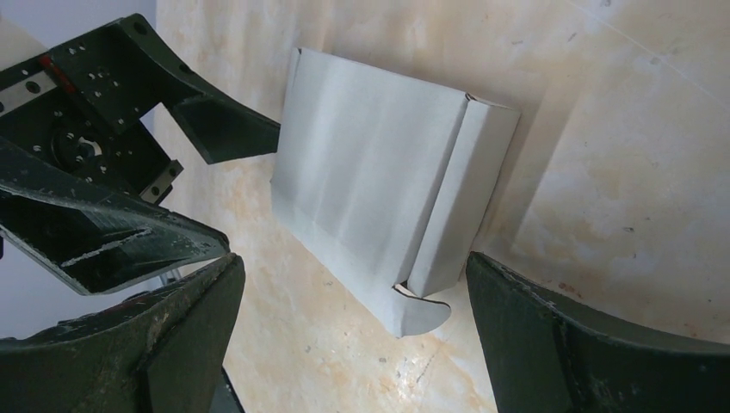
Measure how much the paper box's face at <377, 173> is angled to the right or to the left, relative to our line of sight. left by 46°
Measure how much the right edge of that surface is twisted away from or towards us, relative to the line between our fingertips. towards by 48°
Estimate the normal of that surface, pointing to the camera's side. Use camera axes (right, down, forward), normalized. [-0.74, 0.03, -0.67]
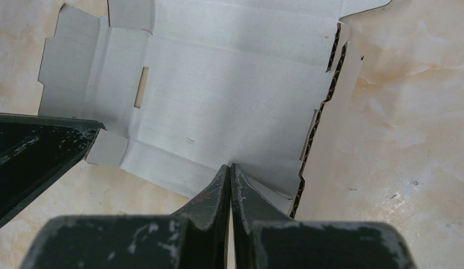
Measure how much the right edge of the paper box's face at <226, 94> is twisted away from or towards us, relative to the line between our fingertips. towards by 20°
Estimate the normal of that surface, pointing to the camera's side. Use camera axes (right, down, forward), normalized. [-0.36, 0.01, -0.93]
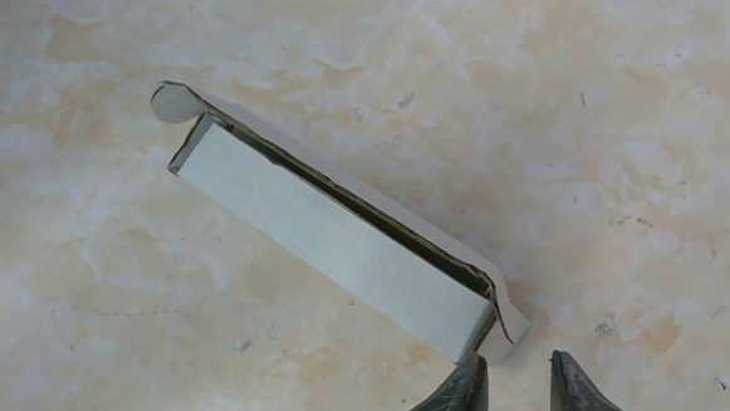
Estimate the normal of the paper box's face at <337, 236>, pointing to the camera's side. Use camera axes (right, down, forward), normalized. [-0.47, -0.10, -0.88]
